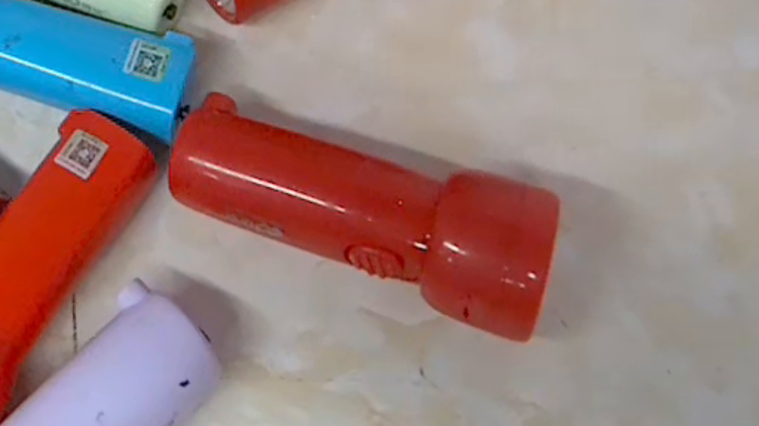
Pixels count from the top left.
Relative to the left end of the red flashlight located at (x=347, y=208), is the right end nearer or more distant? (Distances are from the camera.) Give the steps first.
Ends: right (x=548, y=277); left (x=172, y=147)
Axis, left to right (right, down, forward): [0.95, 0.29, -0.14]
Result: nearer
